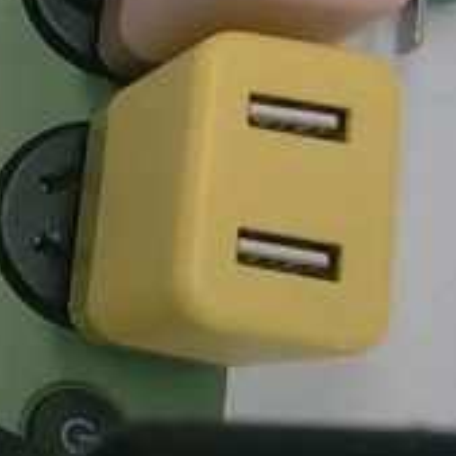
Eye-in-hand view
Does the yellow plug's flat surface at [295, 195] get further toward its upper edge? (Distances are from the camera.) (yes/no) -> Yes.
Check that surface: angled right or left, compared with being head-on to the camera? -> Right.
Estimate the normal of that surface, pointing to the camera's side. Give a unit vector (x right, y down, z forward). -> x=0.39, y=-0.14, z=-0.91
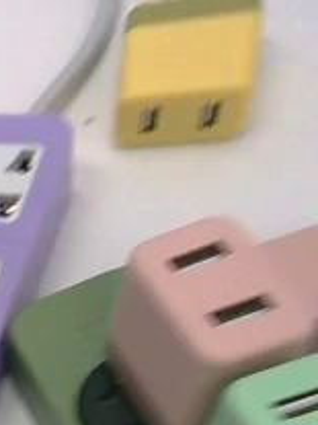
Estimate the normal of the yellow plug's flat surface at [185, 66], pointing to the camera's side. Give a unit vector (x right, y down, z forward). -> x=0.01, y=-0.57, z=-0.82
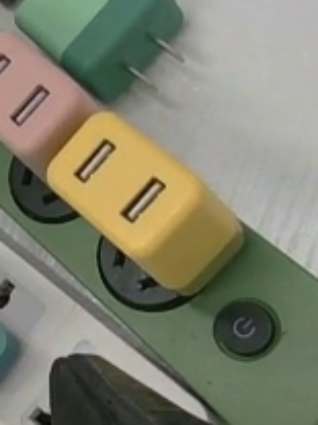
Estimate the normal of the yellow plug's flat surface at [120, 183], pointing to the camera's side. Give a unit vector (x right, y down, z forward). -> x=-0.31, y=-0.30, z=-0.90
